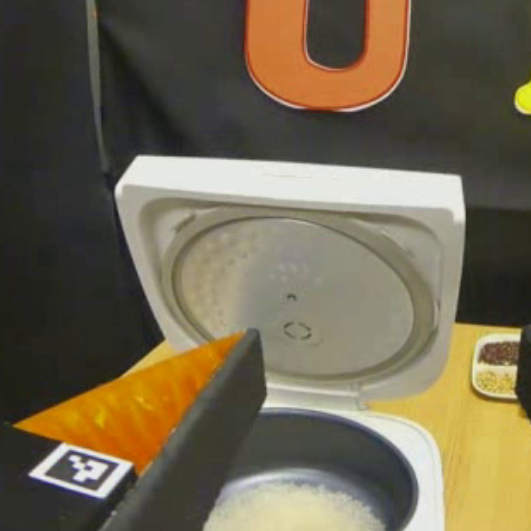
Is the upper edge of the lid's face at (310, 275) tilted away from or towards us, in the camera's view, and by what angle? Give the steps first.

Normal (right, down, forward): (-0.29, 0.64, -0.71)
Result: Towards by 43°.

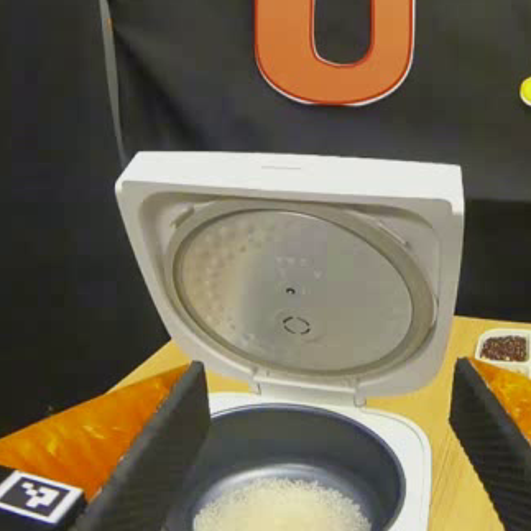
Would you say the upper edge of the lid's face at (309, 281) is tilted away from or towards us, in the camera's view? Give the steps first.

Normal (right, down, forward): (-0.32, 0.64, -0.70)
Result: Towards.

